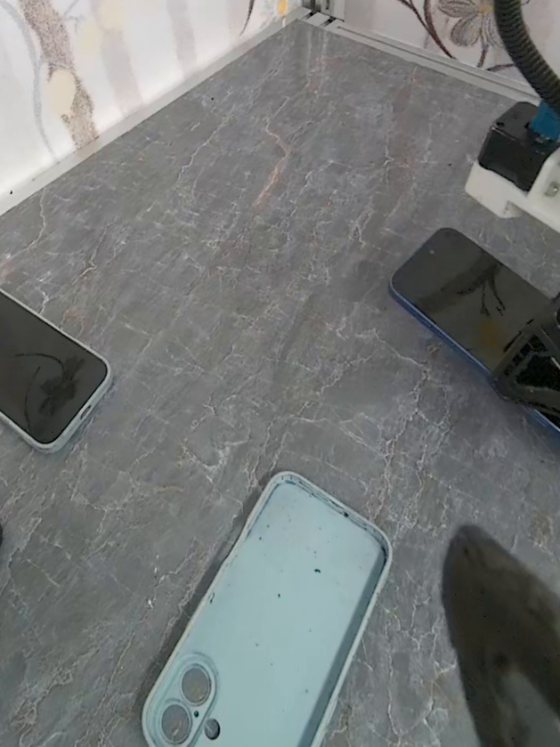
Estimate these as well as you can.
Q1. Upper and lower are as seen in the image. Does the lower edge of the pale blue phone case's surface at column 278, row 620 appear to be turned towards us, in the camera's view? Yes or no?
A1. yes

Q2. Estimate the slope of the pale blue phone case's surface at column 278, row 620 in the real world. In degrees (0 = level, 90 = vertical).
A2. 1°

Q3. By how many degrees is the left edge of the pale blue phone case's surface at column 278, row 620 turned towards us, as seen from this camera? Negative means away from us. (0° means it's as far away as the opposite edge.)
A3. 1

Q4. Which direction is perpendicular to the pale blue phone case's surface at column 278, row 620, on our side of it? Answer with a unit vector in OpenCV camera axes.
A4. [0.02, -0.52, -0.85]

